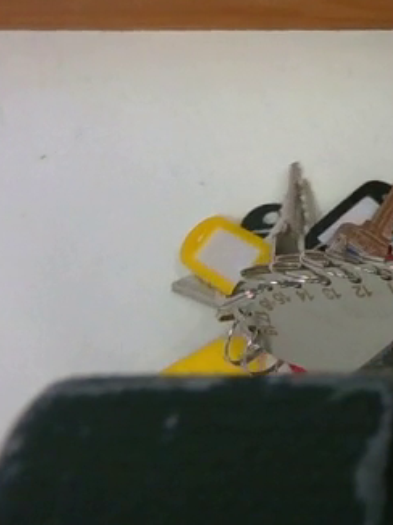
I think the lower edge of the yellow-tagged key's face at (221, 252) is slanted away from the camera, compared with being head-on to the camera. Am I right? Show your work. Normal (right, down, forward): (-0.43, -0.18, -0.88)
Result: no
